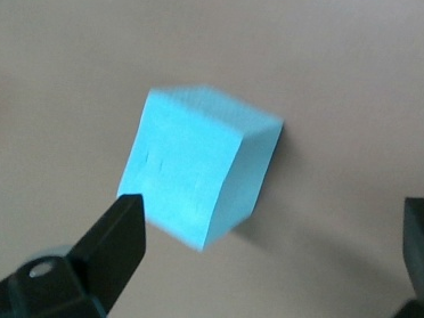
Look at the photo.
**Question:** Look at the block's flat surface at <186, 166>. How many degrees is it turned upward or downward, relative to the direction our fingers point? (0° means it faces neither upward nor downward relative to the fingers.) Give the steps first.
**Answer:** Normal (right, down, forward): x=-0.48, y=0.16, z=-0.86
Fingers: x=0.19, y=-0.35, z=0.92
Result: 11° up

